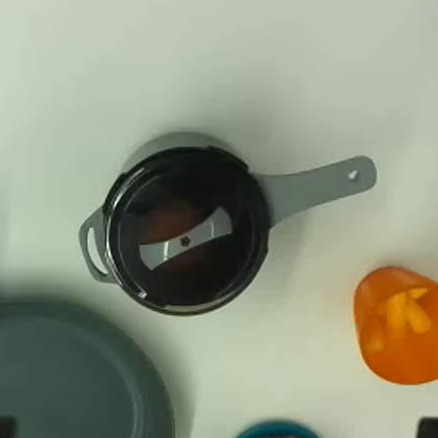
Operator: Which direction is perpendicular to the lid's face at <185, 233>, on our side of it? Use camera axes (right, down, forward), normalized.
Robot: [0.14, 0.16, -0.98]
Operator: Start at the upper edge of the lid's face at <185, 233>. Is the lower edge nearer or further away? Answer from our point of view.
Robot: Further away
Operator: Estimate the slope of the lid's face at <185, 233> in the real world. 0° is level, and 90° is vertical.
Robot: 8°
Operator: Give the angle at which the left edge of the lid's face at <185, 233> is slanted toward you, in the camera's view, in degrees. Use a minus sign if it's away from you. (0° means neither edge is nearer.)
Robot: 6
